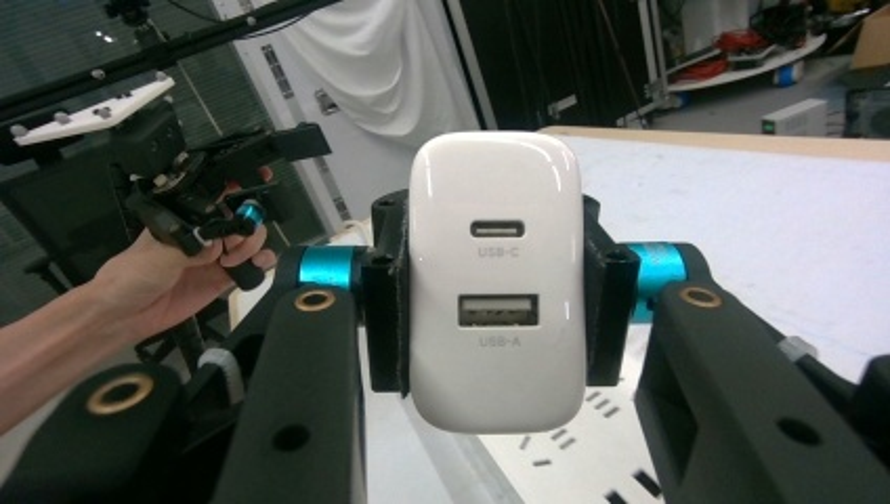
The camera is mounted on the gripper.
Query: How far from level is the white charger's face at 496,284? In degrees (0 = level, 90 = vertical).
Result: 60°
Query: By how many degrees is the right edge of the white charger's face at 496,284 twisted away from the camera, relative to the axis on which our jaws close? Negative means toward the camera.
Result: -2
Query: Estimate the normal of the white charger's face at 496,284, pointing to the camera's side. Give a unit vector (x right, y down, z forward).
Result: (-0.03, -0.06, -1.00)
